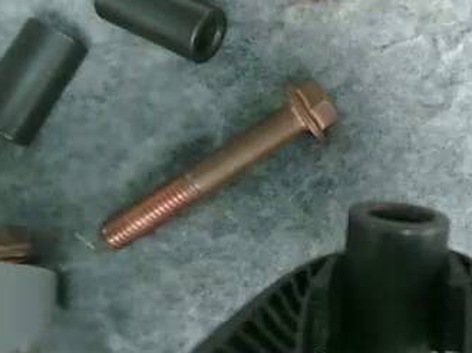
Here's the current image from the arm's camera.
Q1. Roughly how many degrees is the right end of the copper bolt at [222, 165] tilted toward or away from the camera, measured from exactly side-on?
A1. 8° toward

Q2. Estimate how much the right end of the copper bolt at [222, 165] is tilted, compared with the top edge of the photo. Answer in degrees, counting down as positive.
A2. -33

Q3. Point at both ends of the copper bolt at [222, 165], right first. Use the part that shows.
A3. [328, 96] and [105, 241]

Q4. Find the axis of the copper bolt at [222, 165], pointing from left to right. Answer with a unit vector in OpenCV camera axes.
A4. [0.82, -0.56, -0.13]

